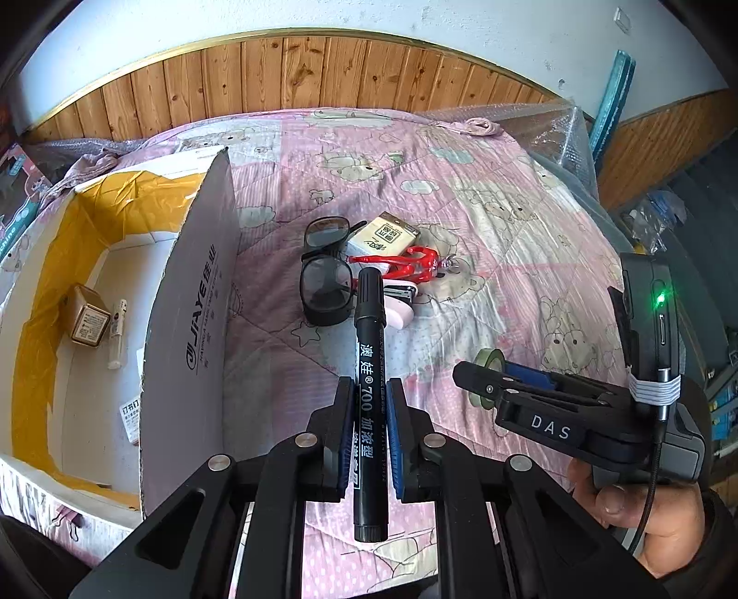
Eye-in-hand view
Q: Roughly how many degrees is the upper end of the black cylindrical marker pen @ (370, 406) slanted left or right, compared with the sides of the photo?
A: 0 degrees
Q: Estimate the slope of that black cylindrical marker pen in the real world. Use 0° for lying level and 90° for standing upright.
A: 0 degrees
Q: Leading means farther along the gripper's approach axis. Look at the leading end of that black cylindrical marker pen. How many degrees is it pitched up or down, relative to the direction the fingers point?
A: up by 42 degrees
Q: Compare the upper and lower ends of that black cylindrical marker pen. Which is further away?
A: upper
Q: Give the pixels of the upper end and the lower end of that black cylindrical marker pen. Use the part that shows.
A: (369, 267) and (370, 542)
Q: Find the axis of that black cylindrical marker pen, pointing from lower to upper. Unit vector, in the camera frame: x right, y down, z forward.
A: x=0.00, y=-0.82, z=0.57
